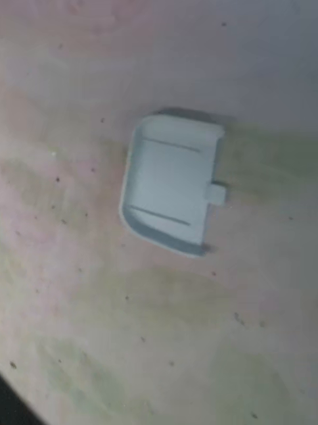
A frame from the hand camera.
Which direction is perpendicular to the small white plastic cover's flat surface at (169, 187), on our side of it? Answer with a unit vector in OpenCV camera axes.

(0.13, -0.06, -0.99)

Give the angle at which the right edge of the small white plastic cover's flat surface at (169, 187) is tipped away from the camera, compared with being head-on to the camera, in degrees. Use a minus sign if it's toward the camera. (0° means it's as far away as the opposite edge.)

8

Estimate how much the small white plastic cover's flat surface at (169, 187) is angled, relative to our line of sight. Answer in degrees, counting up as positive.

6

